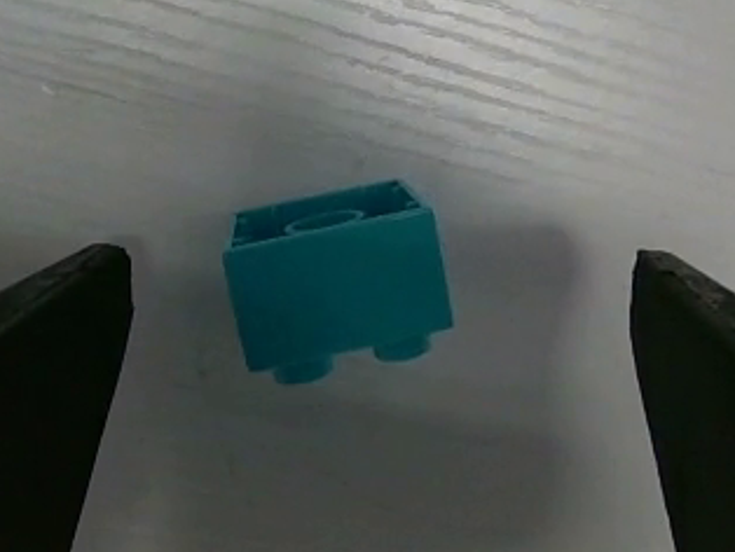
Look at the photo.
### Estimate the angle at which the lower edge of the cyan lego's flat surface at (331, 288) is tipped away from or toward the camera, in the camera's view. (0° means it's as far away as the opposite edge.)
14° away from the camera.

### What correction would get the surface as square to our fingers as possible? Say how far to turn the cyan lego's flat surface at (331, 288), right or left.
Turn it 9° left.

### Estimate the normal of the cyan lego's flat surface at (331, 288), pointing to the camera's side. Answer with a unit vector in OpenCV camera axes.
x=0.06, y=0.23, z=-0.97

